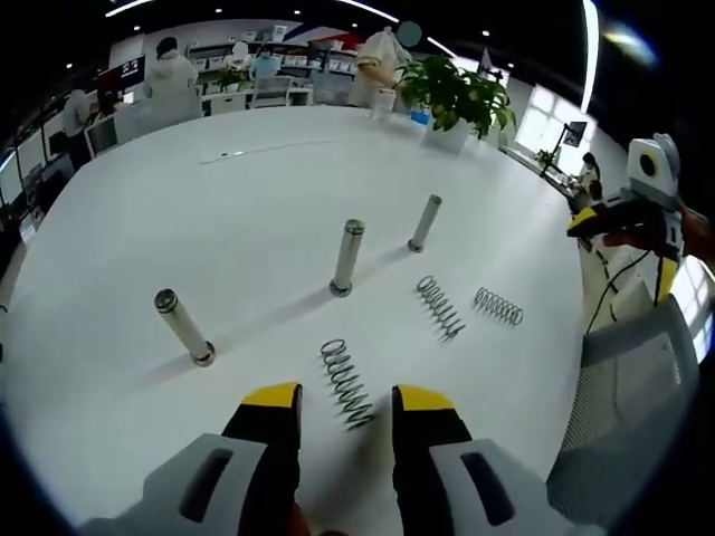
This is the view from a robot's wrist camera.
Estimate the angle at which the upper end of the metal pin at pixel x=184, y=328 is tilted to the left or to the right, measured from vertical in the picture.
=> 35 deg to the left
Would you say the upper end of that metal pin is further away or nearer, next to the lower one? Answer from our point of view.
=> Nearer
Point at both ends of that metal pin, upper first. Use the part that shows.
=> x=160, y=291 and x=211, y=363
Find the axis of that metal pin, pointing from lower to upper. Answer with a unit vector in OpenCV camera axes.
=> (0.20, -0.70, -0.69)
